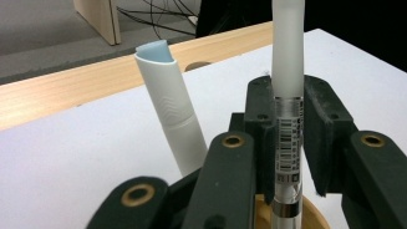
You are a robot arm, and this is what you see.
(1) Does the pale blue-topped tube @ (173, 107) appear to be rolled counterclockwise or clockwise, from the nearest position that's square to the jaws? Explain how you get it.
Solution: Ends: lower (196, 170); upper (150, 43)
Axis, upper to lower (right, down, forward): x=0.28, y=0.87, z=0.41
Fingers: x=0.20, y=-0.42, z=0.89
Result: CCW
